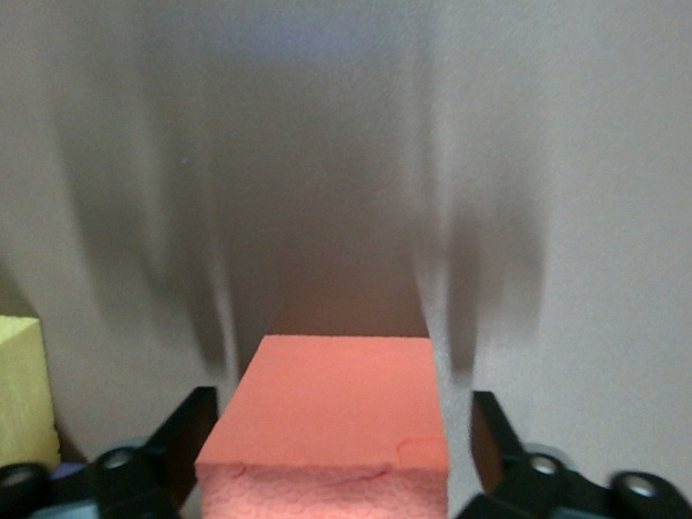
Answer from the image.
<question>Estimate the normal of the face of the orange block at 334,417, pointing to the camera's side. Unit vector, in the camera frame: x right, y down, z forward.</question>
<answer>[0.00, -0.95, -0.32]</answer>
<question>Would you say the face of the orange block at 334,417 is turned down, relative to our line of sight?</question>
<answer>No.</answer>
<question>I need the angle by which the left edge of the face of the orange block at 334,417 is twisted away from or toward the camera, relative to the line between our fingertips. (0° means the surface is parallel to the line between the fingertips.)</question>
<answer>2 deg toward the camera.</answer>
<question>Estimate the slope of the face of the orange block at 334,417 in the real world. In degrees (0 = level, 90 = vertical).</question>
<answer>90 deg.</answer>
